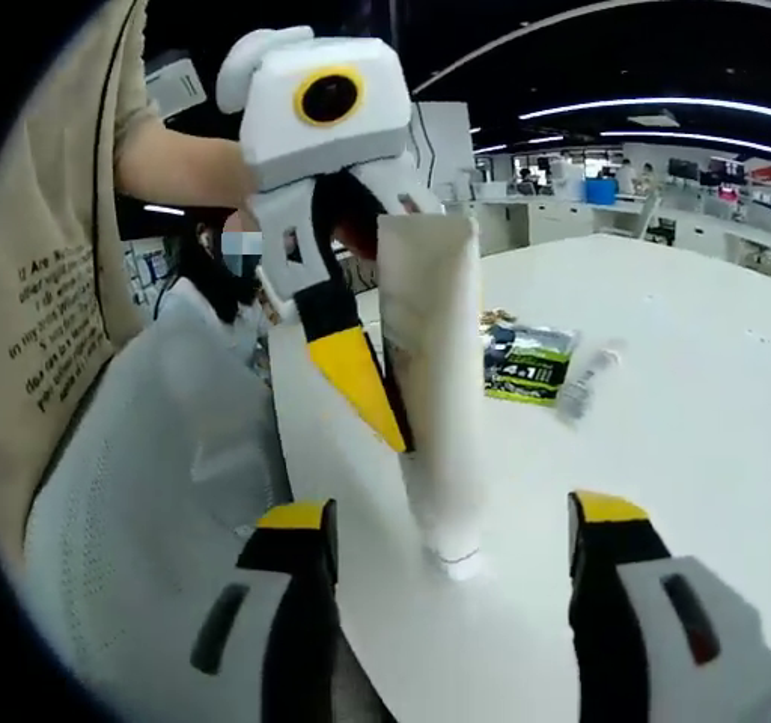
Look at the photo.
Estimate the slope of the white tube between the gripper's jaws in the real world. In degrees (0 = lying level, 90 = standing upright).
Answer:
81°
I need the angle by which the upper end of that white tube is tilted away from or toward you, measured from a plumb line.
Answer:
7° away
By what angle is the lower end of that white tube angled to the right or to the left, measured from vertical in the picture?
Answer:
6° right
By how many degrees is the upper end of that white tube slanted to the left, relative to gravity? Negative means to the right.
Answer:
-5
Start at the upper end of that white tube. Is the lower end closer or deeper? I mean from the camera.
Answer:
Deeper
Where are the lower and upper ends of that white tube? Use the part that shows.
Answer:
(457,578) and (421,212)
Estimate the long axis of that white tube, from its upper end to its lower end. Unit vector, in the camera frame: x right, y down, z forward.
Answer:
x=0.14, y=0.92, z=0.36
